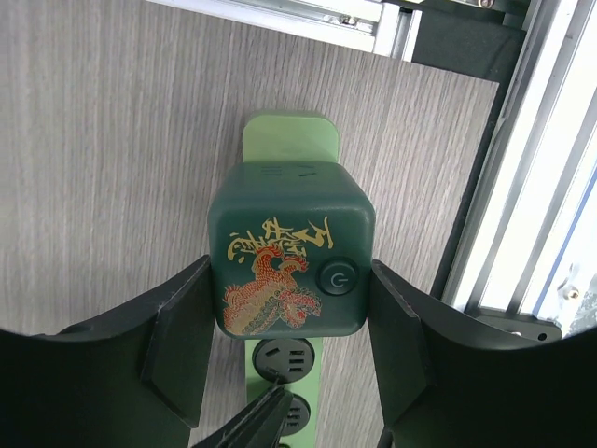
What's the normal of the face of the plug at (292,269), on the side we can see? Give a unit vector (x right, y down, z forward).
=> [0.06, 0.31, -0.95]
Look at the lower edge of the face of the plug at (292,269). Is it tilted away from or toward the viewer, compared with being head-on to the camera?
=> away
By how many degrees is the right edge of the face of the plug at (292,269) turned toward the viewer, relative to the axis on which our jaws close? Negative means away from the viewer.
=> -4
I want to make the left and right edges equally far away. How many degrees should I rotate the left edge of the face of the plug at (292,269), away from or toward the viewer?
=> turn it 3° away from the viewer
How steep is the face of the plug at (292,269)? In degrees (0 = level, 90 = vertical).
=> 1°
